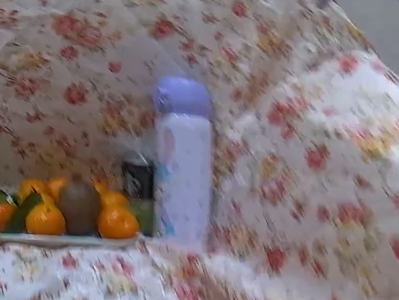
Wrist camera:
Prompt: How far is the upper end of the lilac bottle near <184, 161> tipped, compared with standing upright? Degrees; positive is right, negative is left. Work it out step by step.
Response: Ends: upper <178, 76>; lower <182, 247>
Axis, lower to upper (right, down, forward): [0.02, -1.00, 0.02]
Up: [0.19, -0.96, -0.22]
Result: -9

